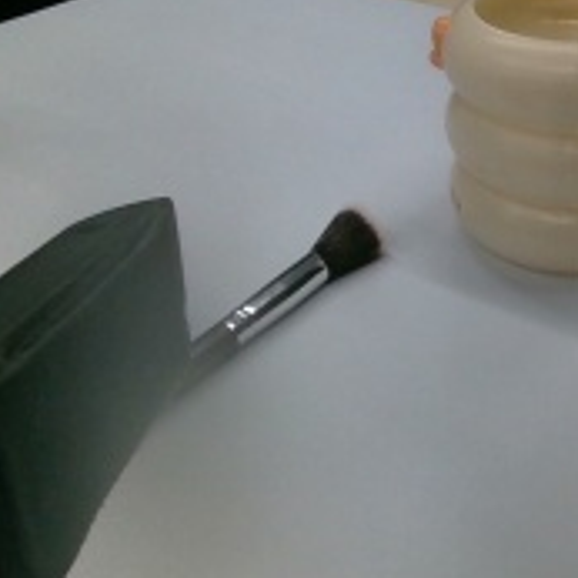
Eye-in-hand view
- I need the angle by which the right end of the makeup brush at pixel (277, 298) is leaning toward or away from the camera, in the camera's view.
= away from the camera by 22°
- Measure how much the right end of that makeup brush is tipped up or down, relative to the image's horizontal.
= up by 37°
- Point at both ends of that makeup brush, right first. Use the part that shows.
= (373, 226) and (172, 377)
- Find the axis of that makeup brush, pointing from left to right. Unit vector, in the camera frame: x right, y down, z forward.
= [0.74, -0.56, 0.38]
